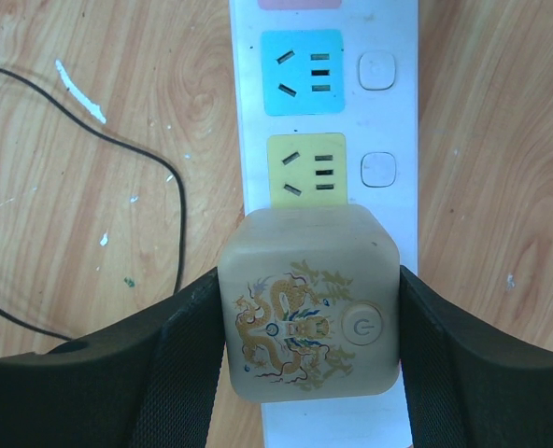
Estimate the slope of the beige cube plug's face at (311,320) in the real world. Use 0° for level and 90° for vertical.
2°
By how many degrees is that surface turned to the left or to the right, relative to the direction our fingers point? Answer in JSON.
{"direction": "right", "degrees": 4}
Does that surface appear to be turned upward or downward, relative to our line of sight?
down
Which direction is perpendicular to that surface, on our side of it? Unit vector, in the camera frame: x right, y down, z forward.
(-0.08, 0.21, -0.98)
